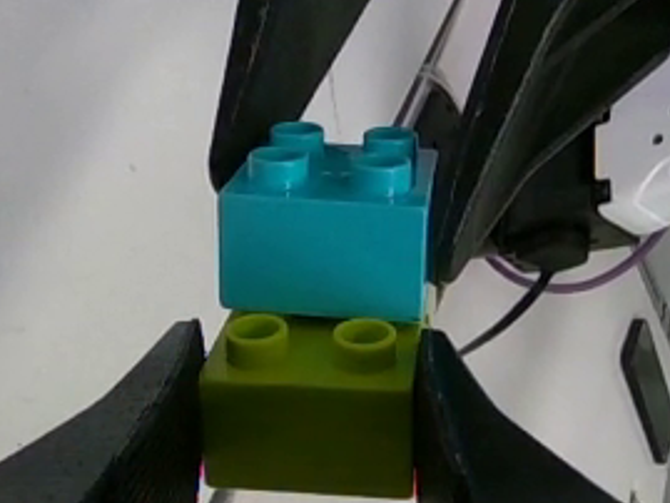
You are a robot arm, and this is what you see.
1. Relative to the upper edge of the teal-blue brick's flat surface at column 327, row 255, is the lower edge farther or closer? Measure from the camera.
Farther.
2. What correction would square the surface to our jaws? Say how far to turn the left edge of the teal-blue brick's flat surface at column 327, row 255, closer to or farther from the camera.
Turn it 5° closer to the camera.
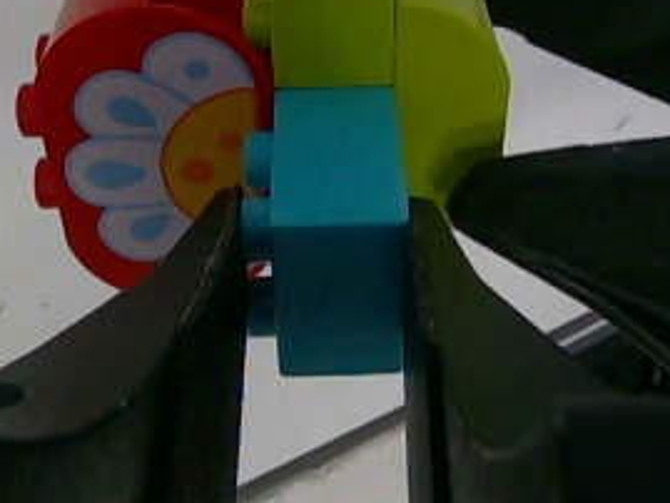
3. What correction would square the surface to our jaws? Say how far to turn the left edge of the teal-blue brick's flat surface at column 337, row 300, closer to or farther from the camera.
Turn it 5° farther from the camera.
